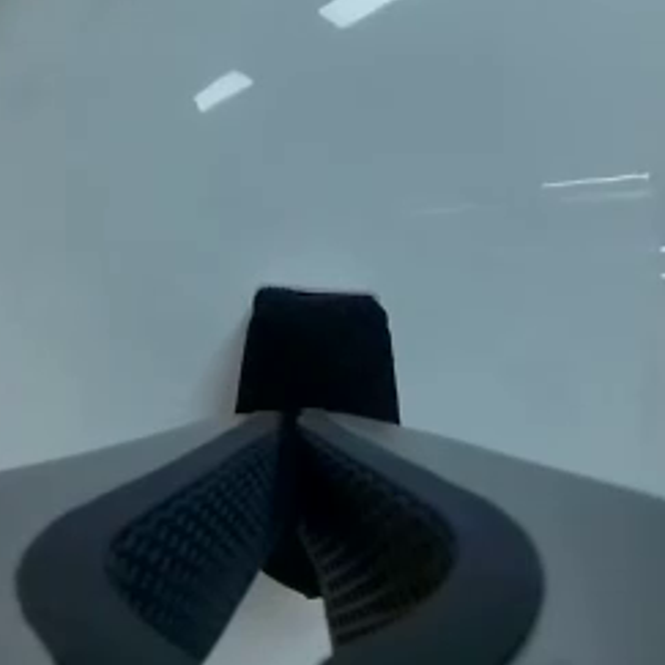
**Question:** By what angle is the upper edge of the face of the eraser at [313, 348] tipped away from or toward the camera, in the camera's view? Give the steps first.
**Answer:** Normal (right, down, forward): x=0.08, y=-0.16, z=-0.98
Result: 7° away

